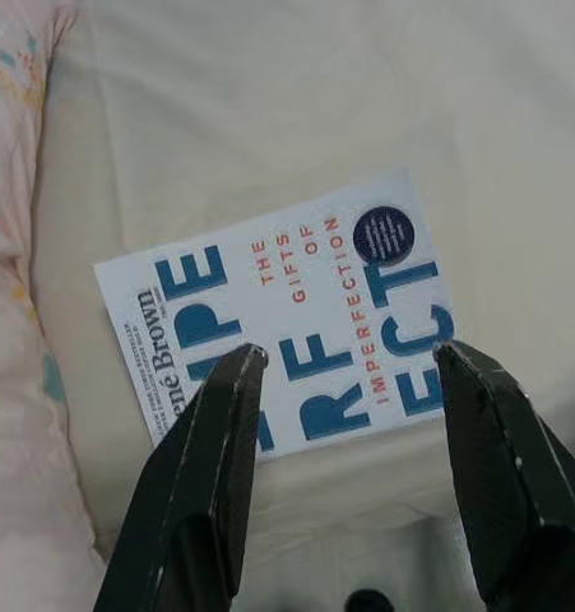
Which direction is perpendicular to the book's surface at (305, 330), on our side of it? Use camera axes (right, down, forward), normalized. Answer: (-0.15, 0.01, -0.99)
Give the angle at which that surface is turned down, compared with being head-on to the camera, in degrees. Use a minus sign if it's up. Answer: 3
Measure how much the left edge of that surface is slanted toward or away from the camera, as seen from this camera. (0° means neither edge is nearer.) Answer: 7 deg away from the camera.
